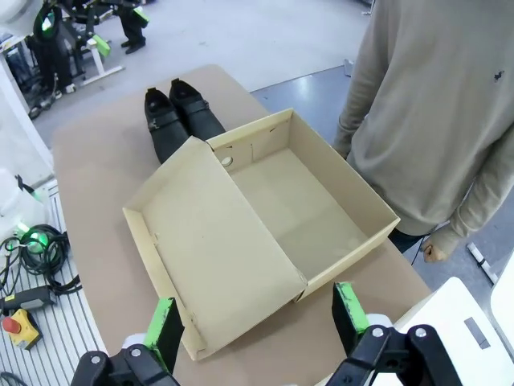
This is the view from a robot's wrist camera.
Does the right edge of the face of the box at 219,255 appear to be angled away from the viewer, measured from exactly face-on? no
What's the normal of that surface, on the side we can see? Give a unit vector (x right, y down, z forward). x=-0.46, y=-0.22, z=-0.86
